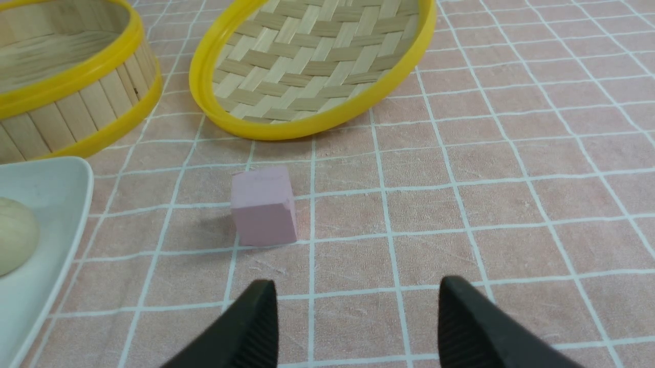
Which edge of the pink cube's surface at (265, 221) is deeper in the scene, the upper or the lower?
Lower
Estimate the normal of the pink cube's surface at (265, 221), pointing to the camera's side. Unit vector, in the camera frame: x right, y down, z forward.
[0.06, 0.65, -0.76]
